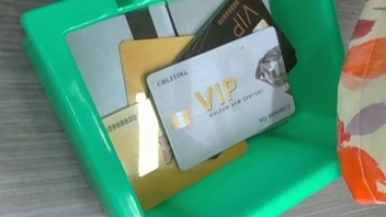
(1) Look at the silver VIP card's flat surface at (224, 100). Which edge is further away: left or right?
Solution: The right edge.
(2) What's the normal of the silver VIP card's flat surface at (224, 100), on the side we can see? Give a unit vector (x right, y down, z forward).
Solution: (0.48, 0.06, -0.87)
